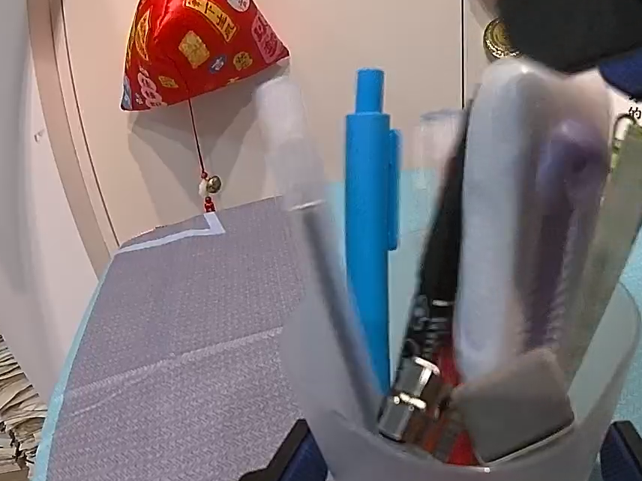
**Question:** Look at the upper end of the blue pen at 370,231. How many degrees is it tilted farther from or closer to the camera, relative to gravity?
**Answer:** Farther from the camera by 21 degrees.

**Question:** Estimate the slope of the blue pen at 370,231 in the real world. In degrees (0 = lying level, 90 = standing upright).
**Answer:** 68 degrees.

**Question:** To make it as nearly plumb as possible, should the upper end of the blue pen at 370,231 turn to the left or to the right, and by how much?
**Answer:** Turn it to the left by 6 degrees.

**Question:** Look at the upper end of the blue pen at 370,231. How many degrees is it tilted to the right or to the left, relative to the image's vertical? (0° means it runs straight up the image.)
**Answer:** To the left by 1 degree.

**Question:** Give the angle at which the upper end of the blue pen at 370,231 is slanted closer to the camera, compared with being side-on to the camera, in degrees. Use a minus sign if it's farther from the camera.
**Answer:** 7

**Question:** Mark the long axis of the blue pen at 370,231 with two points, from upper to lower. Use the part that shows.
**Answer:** 372,69 and 377,394

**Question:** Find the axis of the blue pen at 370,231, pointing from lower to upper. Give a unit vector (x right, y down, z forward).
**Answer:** x=-0.05, y=-0.99, z=-0.13

